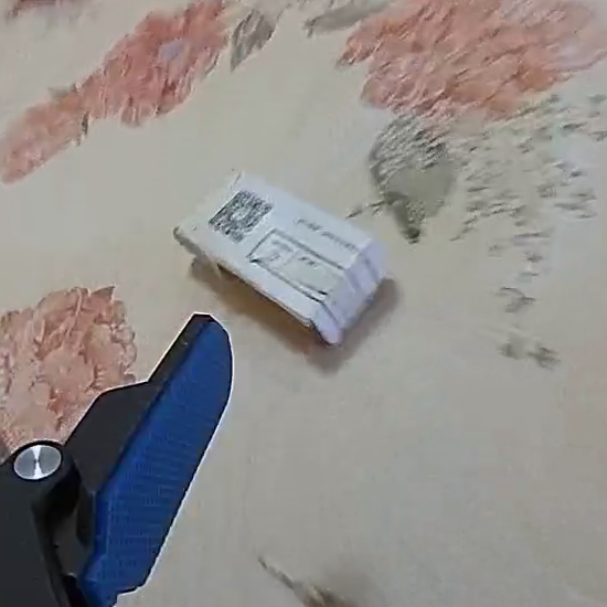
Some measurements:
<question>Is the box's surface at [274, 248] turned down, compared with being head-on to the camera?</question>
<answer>No.</answer>
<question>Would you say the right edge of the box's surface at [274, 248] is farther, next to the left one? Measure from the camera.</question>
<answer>No.</answer>
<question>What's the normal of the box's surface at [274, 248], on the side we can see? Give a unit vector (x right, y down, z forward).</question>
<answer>x=-0.35, y=-0.54, z=-0.77</answer>
